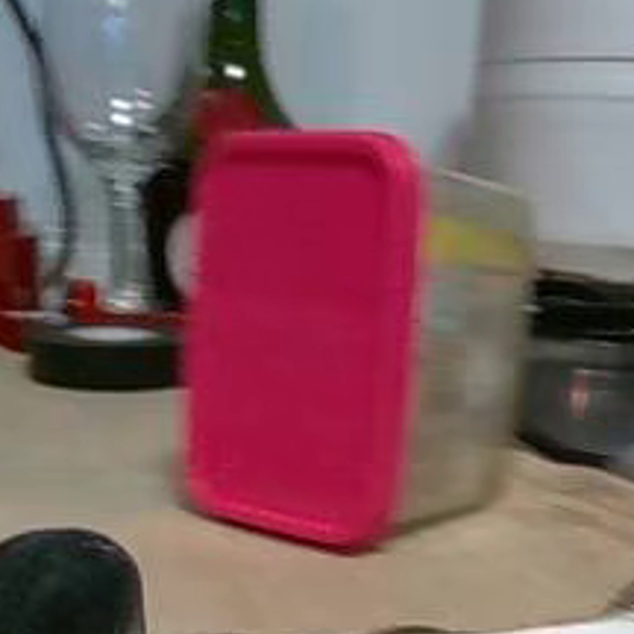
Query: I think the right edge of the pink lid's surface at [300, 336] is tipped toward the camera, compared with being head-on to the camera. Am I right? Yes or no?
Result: Yes
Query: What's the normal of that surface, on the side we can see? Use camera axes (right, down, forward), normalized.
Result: (-0.62, -0.01, -0.78)
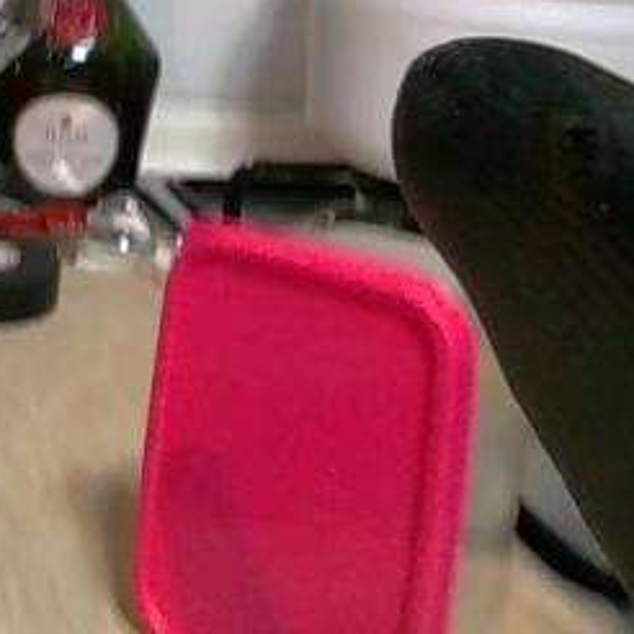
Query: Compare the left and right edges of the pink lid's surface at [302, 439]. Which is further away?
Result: Left
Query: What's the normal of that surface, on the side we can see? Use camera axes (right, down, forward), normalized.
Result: (-0.46, 0.16, -0.87)
